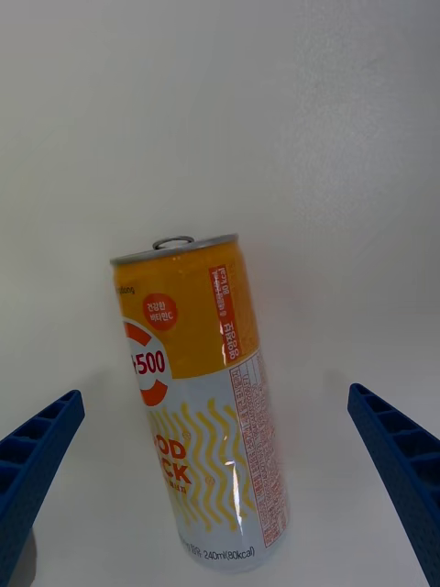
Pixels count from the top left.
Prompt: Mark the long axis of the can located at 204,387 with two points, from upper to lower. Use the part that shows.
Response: 174,237 and 240,571

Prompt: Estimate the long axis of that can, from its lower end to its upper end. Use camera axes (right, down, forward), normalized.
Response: (-0.18, -0.97, -0.15)

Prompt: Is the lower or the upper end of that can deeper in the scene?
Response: lower

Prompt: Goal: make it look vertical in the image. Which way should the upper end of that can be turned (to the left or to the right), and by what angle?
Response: turn it 11 degrees right

